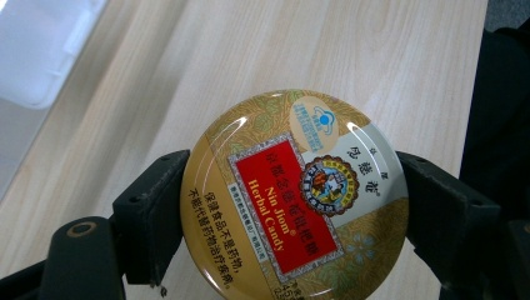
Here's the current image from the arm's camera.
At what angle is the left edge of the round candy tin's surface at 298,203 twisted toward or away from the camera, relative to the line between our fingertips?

1 degree toward

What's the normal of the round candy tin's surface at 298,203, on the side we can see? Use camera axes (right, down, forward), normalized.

[0.01, -0.10, -0.99]

